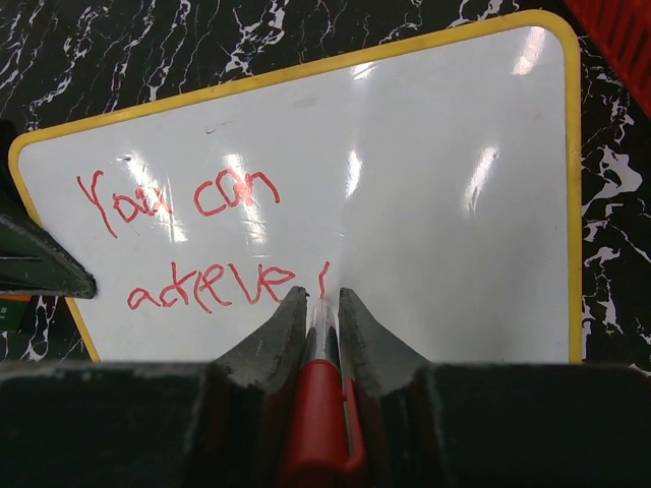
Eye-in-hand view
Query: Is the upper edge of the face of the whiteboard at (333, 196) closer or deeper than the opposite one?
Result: Closer.
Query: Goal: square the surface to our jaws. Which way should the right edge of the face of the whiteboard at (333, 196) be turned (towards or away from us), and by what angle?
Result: Turn it 10° away from us.
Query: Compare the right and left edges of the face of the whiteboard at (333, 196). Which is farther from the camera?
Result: The left edge.
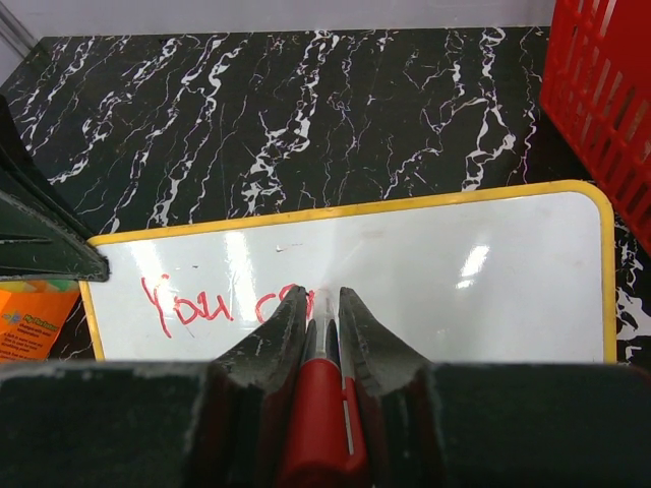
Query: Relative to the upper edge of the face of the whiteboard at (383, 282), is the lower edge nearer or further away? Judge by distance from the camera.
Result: Further away.
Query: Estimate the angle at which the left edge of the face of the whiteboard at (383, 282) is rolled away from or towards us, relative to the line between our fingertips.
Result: 9° away from us.
